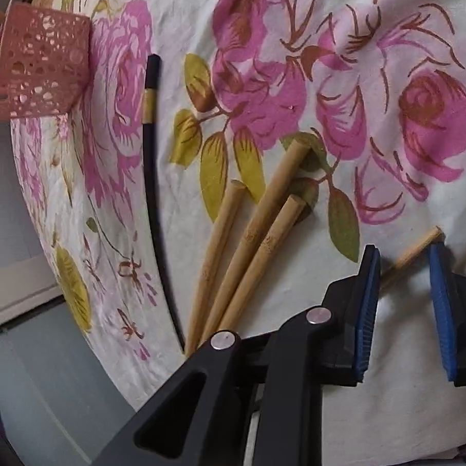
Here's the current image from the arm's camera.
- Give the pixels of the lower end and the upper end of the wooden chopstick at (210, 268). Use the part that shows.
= (190, 358) and (238, 180)
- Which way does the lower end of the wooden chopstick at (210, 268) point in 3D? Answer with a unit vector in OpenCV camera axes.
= (-0.30, 0.80, 0.52)
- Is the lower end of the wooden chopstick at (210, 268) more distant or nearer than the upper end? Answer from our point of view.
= More distant
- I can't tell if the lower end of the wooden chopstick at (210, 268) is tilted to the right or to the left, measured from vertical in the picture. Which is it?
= Left
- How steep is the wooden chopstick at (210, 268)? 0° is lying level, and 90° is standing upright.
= 2°
